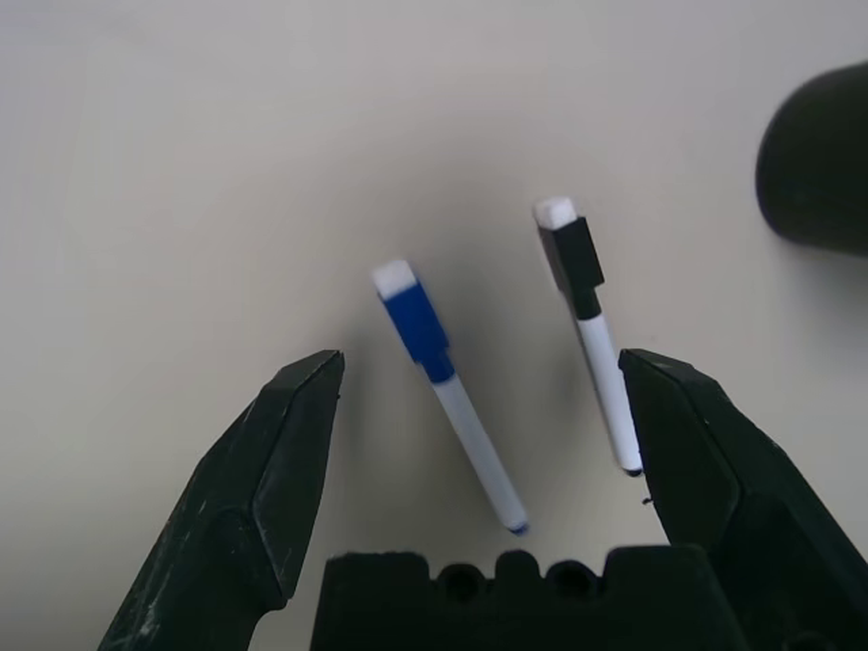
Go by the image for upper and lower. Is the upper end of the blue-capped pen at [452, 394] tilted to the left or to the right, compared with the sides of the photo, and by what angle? 26 degrees to the left.
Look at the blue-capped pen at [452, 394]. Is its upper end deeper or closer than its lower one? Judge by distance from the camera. Closer.
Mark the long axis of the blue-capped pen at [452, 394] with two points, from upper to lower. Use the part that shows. [387, 263] and [521, 534]
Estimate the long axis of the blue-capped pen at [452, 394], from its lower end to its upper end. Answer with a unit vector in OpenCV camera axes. (-0.38, -0.80, -0.46)
